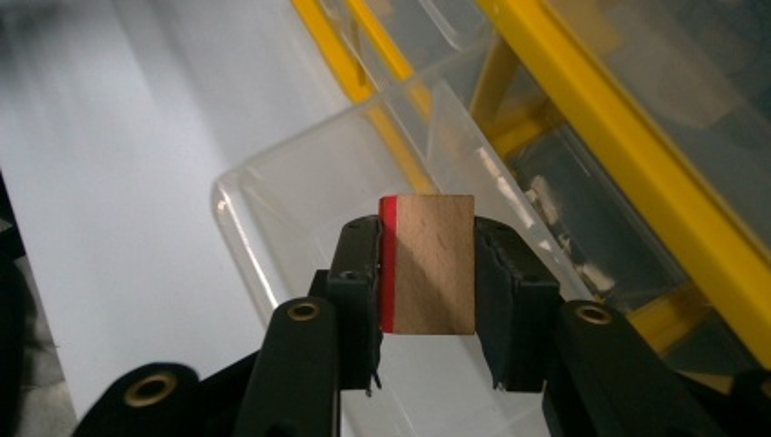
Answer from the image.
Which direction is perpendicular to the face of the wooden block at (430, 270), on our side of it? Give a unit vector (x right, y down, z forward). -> (-0.05, -0.18, -0.98)
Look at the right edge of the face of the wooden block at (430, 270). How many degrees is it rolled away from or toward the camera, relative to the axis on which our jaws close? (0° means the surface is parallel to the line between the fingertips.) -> 3 deg toward
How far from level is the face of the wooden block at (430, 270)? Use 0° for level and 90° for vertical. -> 6 deg
